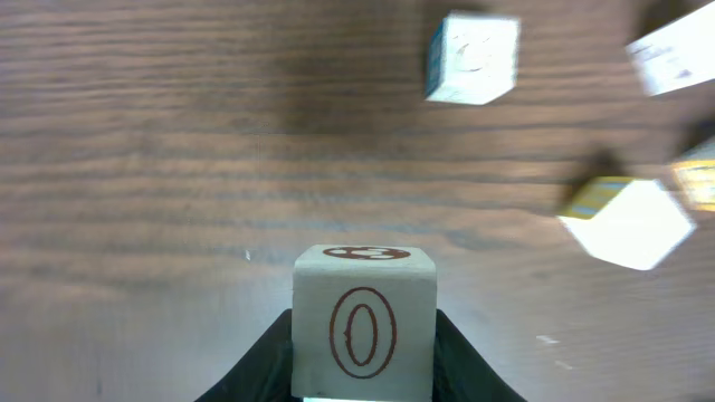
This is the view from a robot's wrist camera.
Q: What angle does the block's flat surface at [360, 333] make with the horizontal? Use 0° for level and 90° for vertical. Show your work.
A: Normal (right, down, forward): [0.00, 0.03, -1.00]
Up: [0.04, 0.06, -1.00]
Result: 3°
